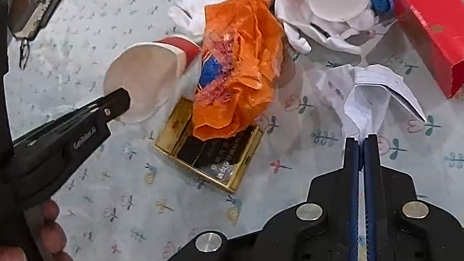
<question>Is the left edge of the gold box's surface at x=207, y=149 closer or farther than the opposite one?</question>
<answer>Farther</answer>
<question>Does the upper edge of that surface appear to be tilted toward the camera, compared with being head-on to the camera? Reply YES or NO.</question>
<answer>NO</answer>
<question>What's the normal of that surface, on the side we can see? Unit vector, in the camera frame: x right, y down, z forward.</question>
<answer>[-0.46, -0.38, -0.80]</answer>
